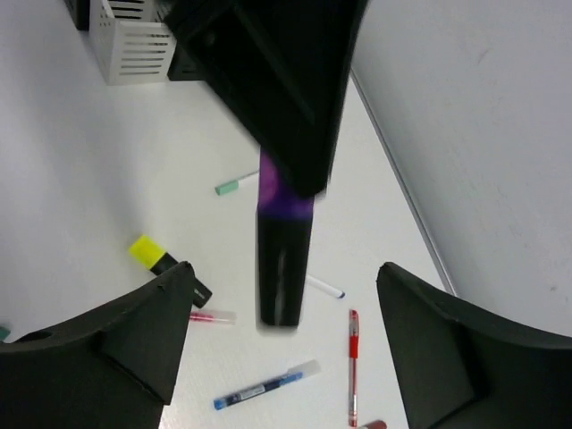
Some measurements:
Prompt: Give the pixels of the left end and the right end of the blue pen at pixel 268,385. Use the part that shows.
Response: 214,406 and 319,365

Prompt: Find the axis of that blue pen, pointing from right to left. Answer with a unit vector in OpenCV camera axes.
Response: (-0.83, 0.06, -0.56)

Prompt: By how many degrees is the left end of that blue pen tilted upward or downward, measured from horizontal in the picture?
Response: 21 degrees downward

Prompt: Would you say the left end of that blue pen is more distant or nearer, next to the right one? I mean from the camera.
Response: Nearer

